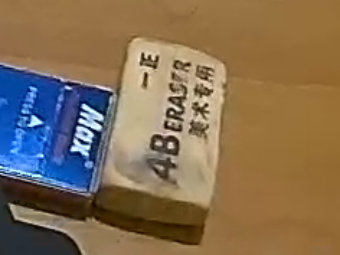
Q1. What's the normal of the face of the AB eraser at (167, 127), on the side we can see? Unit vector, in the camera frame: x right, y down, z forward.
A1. [0.23, -0.56, -0.79]

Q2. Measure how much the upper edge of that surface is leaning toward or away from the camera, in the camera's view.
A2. 35 degrees away from the camera

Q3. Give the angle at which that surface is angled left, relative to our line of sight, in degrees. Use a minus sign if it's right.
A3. -16

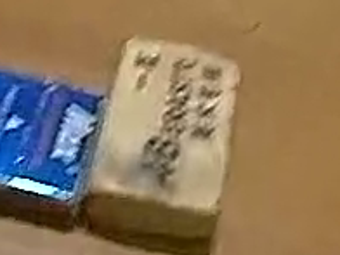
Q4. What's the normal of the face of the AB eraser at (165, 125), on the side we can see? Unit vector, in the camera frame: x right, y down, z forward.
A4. [0.15, -0.63, -0.76]

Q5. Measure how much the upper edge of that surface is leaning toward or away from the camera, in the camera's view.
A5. 40 degrees away from the camera

